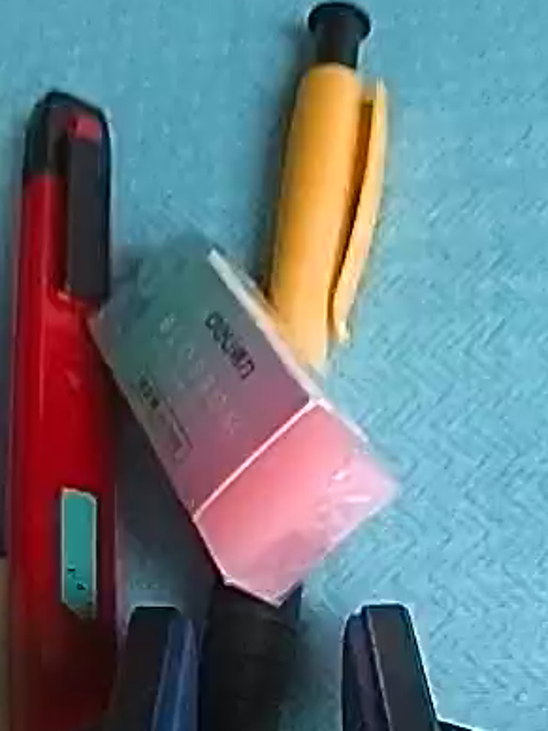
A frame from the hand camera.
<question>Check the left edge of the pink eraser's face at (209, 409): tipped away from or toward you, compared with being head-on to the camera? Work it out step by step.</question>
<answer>Normal (right, down, forward): [-0.57, -0.45, -0.69]
Result: away</answer>
